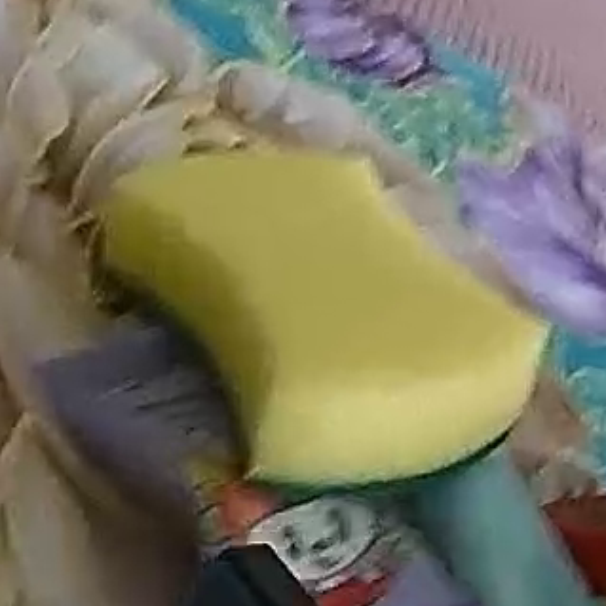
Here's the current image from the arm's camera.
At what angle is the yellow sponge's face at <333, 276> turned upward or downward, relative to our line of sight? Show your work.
Normal (right, down, forward): [0.23, -0.82, -0.53]
Result: 59 degrees up
